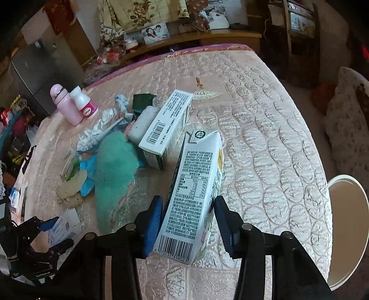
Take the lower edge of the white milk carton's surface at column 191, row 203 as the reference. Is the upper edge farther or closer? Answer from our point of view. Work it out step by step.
Normal (right, down, forward): (-0.24, -0.53, -0.81)
Result: farther

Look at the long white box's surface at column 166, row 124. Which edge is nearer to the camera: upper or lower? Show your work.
Normal (right, down, forward): (0.09, -0.46, -0.89)
Result: the lower edge

